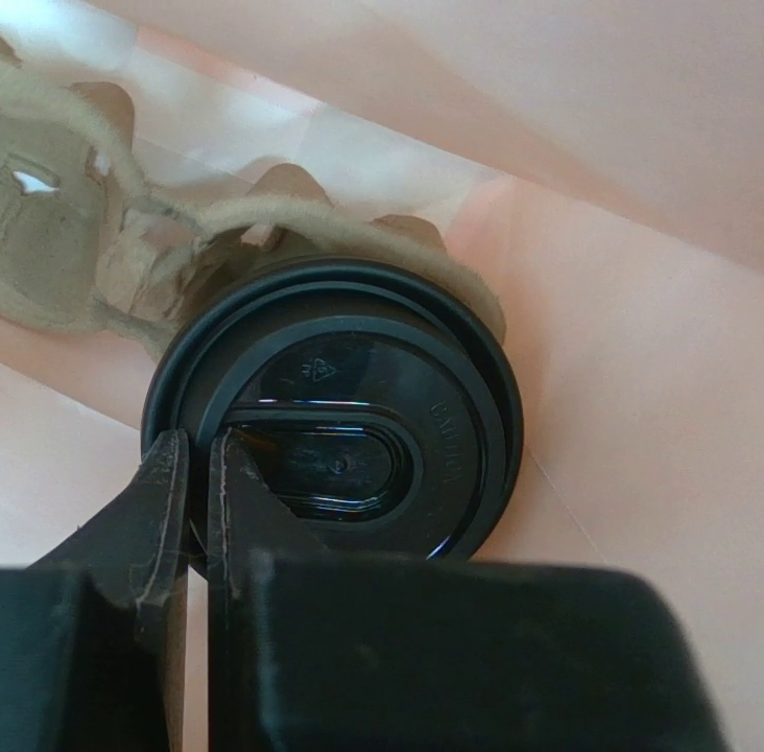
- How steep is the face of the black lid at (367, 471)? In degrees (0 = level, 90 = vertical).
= 20°
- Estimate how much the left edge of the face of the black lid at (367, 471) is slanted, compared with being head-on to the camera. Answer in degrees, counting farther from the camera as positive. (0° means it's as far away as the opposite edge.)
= -12
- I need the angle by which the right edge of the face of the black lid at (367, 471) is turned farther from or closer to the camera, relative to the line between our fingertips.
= 1° closer to the camera
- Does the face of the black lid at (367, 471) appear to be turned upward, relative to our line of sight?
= no
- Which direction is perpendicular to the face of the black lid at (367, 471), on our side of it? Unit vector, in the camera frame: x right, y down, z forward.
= (0.22, 0.22, -0.95)
